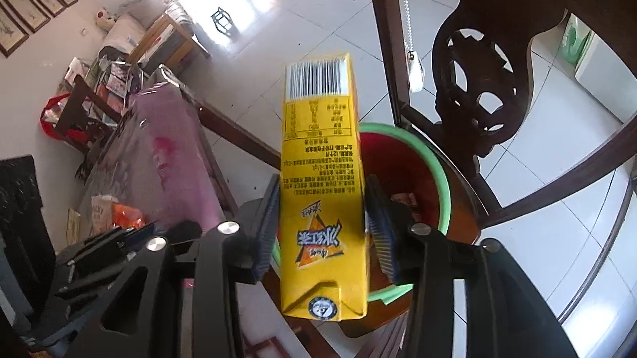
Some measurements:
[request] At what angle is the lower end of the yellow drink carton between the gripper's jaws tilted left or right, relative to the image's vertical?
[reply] 2 degrees right
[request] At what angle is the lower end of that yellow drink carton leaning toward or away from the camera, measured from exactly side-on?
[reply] 4 degrees toward
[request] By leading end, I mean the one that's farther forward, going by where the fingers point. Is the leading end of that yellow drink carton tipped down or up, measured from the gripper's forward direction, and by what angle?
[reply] 57 degrees up
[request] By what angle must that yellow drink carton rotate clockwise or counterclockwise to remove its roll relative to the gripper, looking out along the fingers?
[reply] Turn it 2 degrees clockwise
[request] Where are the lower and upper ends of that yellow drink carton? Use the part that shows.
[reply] 328,320 and 318,54
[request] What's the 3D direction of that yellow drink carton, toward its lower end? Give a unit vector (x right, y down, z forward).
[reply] (0.03, 1.00, -0.09)
